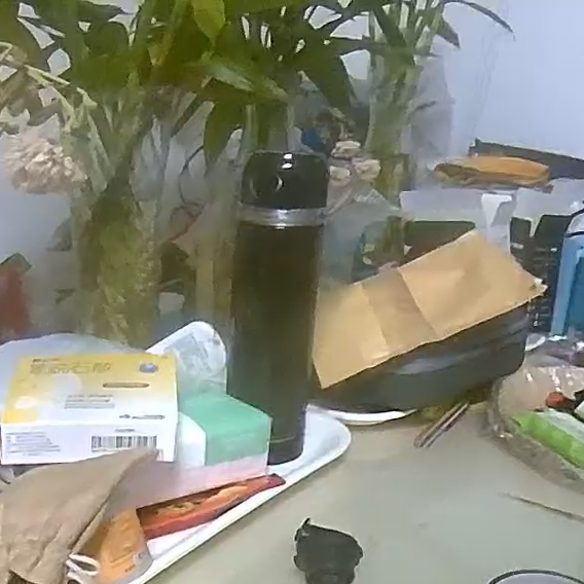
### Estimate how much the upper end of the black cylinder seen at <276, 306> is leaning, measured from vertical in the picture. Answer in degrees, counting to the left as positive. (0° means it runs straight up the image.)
-1

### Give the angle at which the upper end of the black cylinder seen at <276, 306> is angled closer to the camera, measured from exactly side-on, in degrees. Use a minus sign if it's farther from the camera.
14

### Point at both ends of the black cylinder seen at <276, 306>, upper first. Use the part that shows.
<282, 151> and <275, 464>

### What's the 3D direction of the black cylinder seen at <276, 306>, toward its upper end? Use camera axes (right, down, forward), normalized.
(0.01, -0.98, -0.22)

